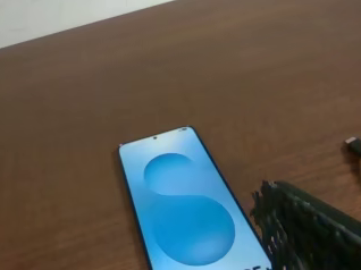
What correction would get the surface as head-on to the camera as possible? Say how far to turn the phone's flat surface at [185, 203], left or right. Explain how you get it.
Normal (right, down, forward): (-0.11, -0.73, -0.68)
Result: Turn it right by 7 degrees.

